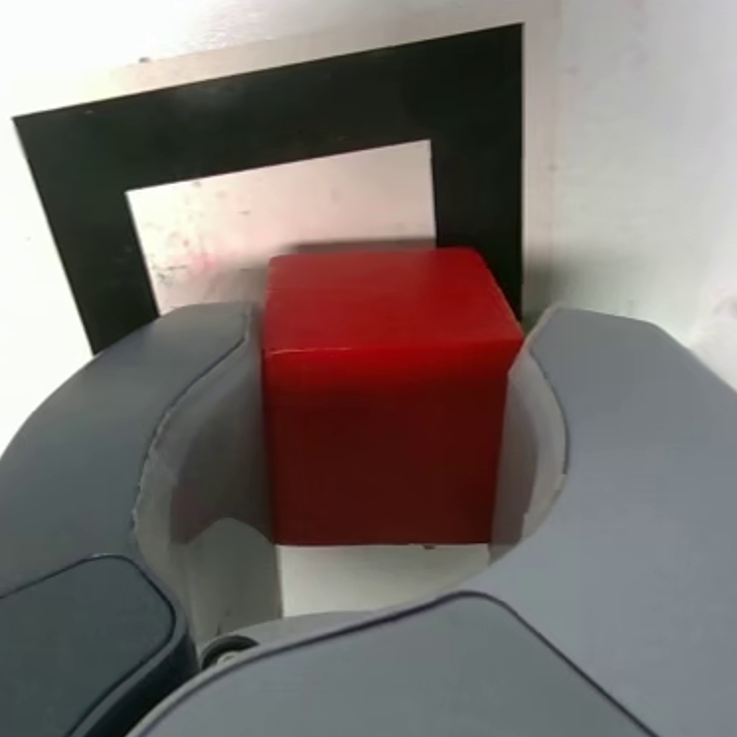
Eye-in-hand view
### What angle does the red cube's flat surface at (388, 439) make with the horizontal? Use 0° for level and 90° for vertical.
8°

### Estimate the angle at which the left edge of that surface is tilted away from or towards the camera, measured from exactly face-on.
6° towards

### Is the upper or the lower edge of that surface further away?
lower

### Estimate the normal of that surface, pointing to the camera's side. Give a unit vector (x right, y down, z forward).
x=0.07, y=0.41, z=-0.91

